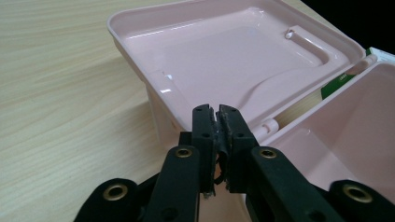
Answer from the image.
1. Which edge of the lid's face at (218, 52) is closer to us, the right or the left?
The left edge
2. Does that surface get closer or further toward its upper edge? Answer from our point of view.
Further
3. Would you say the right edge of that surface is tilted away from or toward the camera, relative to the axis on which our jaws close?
Away from the camera
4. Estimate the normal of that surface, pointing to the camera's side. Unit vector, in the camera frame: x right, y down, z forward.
[0.16, -0.60, -0.78]
